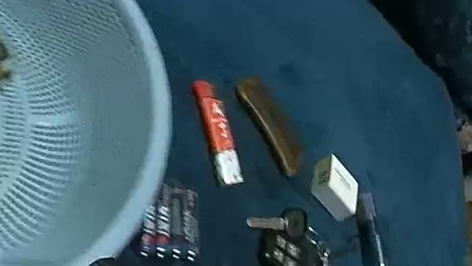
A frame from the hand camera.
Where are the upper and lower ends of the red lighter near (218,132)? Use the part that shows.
(201,78) and (232,186)
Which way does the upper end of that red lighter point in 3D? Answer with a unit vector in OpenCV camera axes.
(-0.31, -0.93, 0.19)
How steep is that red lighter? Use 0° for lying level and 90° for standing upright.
3 deg
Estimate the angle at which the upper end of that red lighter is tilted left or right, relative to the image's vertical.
16 deg left
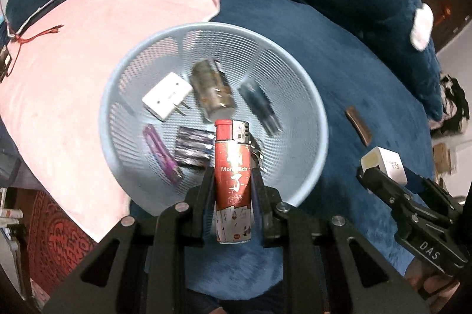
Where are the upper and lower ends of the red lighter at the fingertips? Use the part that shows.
(234,119) and (231,244)
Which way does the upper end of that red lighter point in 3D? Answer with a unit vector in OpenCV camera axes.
(0.02, -1.00, 0.08)
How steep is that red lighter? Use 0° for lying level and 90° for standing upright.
10 deg
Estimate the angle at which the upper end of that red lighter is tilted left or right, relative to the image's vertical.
1 deg right
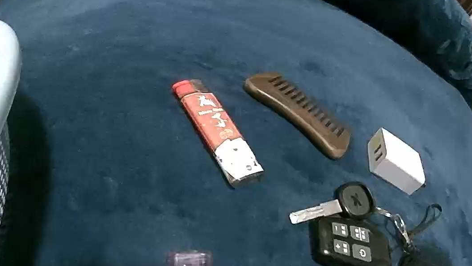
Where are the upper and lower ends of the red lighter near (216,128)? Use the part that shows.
(181,79) and (247,180)
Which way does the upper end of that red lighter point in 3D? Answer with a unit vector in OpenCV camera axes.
(-0.48, -0.76, 0.43)
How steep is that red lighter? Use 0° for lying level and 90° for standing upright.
4 deg
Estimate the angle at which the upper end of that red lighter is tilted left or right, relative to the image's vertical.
33 deg left
